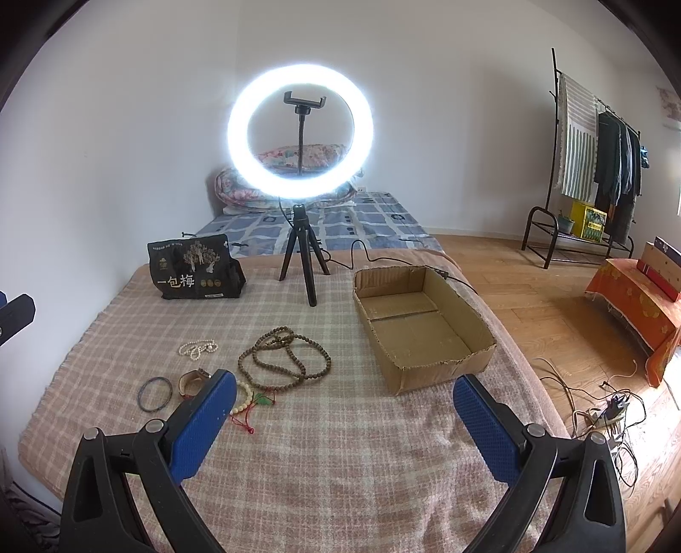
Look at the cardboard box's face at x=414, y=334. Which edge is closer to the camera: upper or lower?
the lower edge
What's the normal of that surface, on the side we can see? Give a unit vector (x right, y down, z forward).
x=-0.02, y=-0.88, z=-0.47
